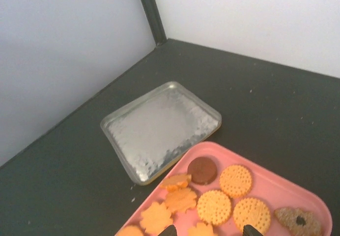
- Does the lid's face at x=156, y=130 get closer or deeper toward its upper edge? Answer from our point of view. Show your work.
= Normal (right, down, forward): [-0.29, -0.66, -0.69]
Result: Deeper
